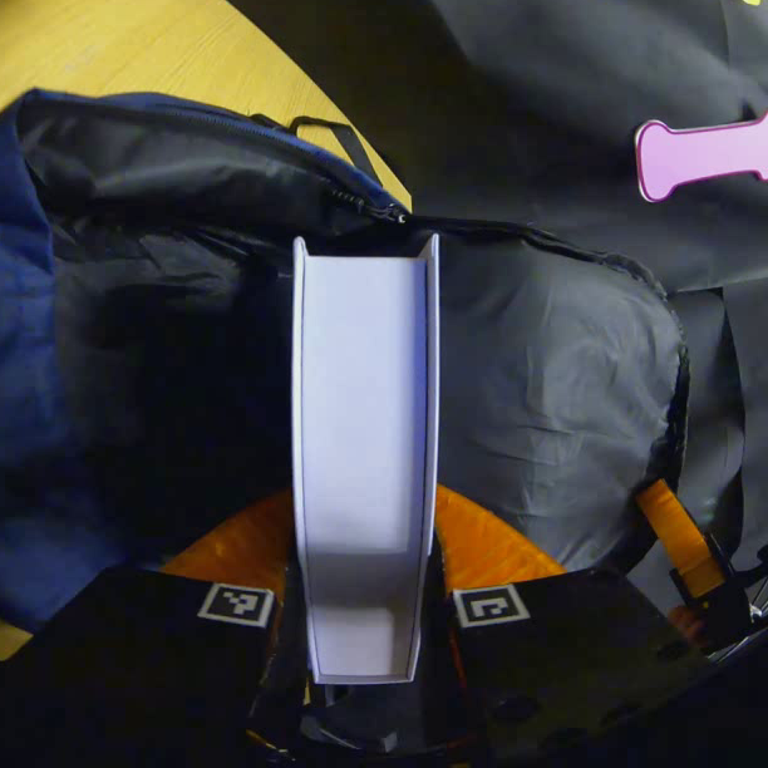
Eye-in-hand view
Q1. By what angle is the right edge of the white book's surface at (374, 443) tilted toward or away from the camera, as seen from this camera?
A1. Away by 3 deg

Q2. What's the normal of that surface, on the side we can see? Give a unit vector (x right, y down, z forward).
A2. (0.08, 0.04, -1.00)

